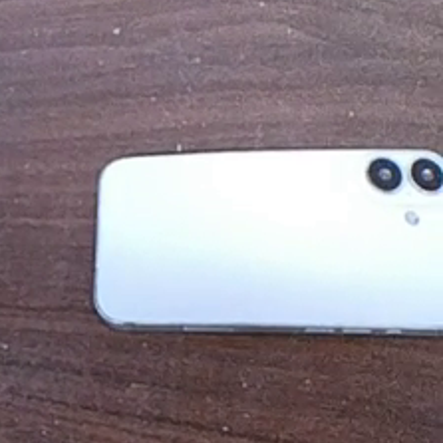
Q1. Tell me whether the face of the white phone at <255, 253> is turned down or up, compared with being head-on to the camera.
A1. Up.

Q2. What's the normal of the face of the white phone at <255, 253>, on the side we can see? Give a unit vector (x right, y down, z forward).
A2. x=-0.02, y=-0.46, z=-0.89

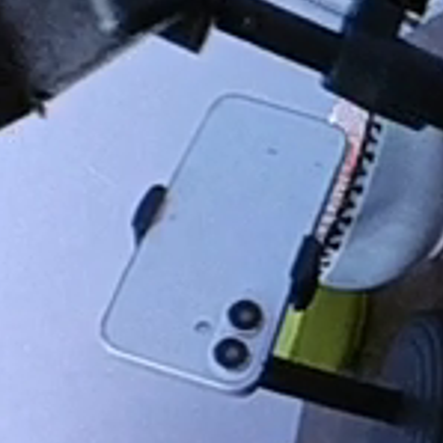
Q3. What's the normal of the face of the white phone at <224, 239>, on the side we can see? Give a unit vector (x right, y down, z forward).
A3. x=-0.04, y=-0.62, z=-0.78

